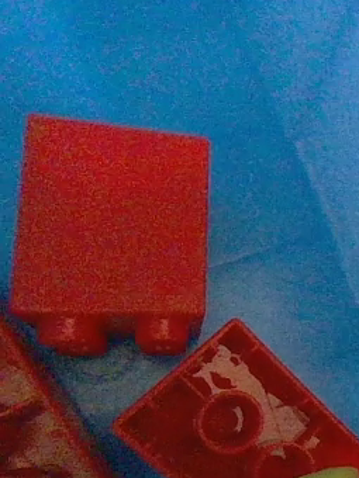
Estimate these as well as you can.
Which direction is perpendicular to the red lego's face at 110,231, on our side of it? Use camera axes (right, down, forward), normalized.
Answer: [0.03, -0.28, -0.96]
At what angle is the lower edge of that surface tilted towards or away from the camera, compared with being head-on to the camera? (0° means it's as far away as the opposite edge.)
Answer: 17° towards
